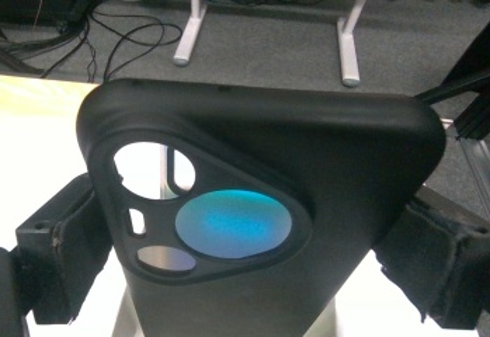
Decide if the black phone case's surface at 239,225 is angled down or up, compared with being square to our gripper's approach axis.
down
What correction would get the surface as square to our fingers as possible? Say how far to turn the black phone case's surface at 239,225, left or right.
turn it 2 deg right
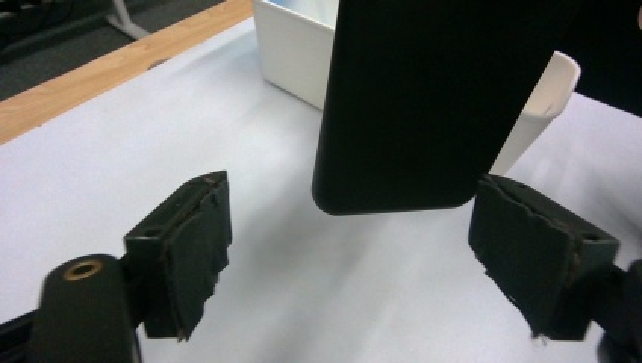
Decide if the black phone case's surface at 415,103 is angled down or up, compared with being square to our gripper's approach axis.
down
